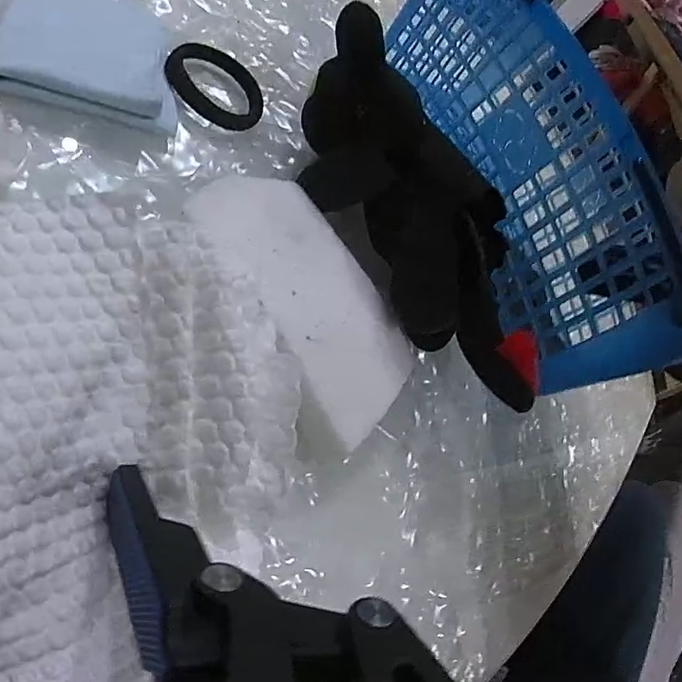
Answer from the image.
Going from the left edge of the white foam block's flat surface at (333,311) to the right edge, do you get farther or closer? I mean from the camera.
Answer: Farther
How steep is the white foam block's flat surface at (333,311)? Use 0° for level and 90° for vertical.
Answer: 1°
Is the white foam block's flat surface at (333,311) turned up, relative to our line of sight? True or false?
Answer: True
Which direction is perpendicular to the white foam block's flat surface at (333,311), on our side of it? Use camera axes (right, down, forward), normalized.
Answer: [0.67, -0.33, -0.66]
